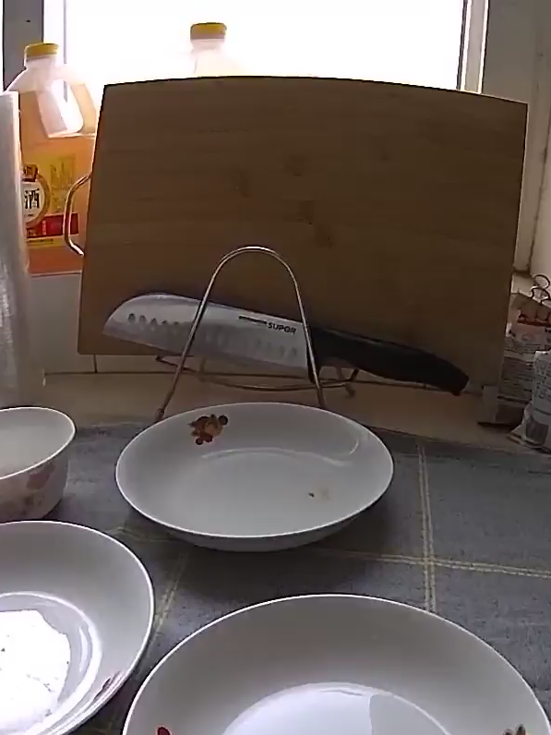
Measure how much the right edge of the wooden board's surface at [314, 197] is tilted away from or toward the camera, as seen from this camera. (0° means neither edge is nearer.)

Toward by 5 degrees.

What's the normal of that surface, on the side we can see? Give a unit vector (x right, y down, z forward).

(-0.14, 0.05, -0.99)

